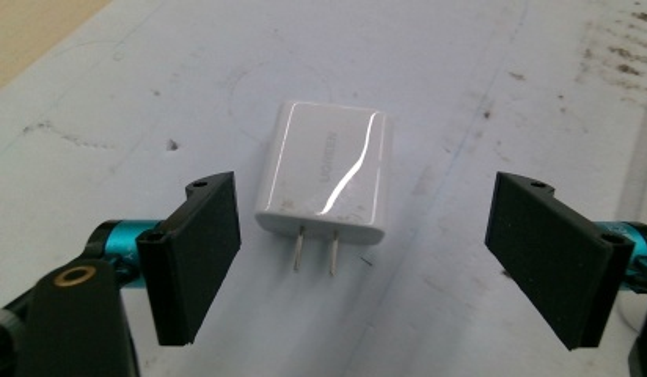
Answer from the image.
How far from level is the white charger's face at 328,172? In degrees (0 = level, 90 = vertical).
1°
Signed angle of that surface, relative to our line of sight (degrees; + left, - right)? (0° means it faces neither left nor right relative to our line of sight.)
-1
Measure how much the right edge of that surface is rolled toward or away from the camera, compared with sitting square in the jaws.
2° away from the camera
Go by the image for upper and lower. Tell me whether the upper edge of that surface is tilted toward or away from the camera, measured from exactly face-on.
away from the camera
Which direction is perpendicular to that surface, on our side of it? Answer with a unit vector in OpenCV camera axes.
(0.00, -0.37, -0.93)
